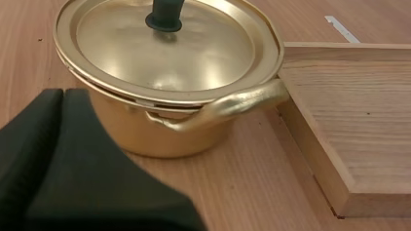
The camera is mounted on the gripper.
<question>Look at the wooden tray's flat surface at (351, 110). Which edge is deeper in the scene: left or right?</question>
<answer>The right edge.</answer>
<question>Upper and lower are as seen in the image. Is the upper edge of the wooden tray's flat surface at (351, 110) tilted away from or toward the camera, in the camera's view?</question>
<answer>Away from the camera.</answer>
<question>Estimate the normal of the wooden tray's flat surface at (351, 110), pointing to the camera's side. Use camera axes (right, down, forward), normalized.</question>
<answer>(0.19, -0.70, -0.69)</answer>
